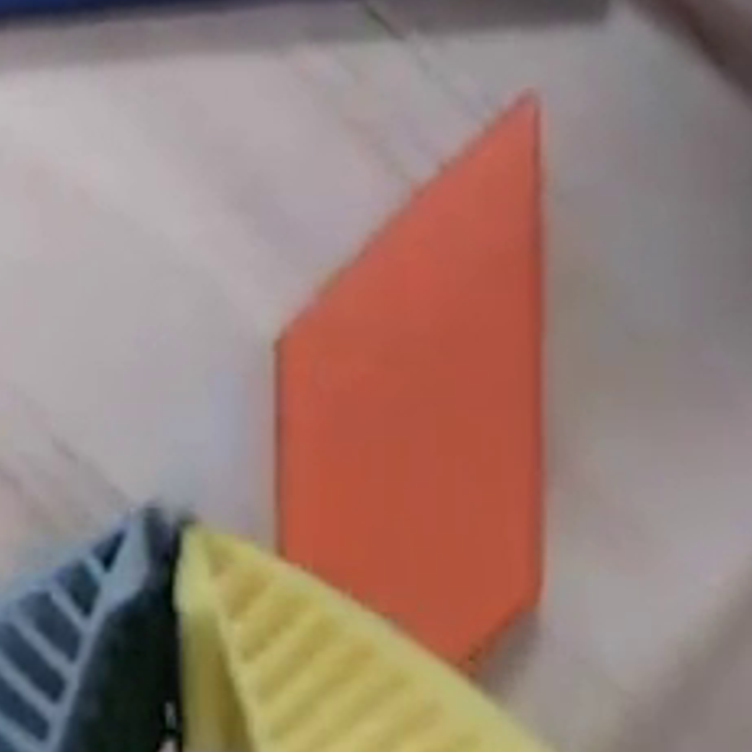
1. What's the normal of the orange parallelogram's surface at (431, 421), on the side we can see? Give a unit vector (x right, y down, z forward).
x=-0.01, y=-0.05, z=-1.00
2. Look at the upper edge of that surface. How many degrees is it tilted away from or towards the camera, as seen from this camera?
1 degree away.
